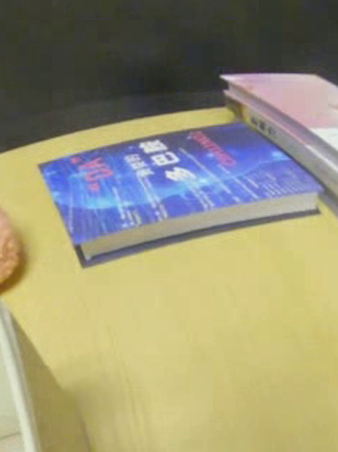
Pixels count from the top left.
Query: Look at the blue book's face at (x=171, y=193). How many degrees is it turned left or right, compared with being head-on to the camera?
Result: 8° left
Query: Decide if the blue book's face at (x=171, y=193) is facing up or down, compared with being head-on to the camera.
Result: up
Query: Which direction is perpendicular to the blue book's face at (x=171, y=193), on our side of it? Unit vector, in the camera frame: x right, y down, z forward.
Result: (-0.08, -0.74, -0.66)
